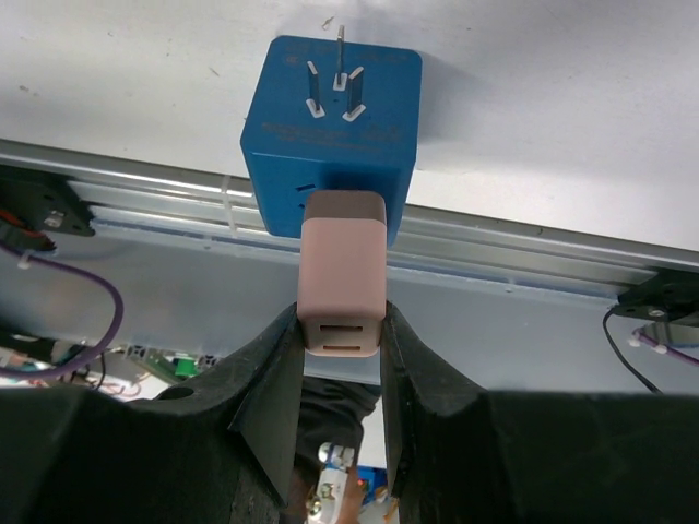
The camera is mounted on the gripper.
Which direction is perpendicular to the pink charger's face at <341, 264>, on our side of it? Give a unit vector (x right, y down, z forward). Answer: (-0.01, -0.25, -0.97)
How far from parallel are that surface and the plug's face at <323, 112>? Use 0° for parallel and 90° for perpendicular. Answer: 11°.
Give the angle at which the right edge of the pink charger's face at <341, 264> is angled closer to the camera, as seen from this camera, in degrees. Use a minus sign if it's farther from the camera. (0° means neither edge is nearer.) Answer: 2
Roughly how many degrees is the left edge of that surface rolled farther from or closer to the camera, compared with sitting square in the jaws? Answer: 1° closer.
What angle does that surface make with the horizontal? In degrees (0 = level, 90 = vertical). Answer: 78°.
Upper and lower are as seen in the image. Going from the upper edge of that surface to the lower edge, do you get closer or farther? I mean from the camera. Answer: Closer.
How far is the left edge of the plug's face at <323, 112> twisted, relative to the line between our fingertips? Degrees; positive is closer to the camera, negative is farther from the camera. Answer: 5
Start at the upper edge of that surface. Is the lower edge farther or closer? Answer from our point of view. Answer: Closer.
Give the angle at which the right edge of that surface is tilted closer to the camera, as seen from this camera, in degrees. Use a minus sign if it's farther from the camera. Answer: -2
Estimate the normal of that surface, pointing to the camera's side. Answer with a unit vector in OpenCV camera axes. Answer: (0.06, -0.41, -0.91)
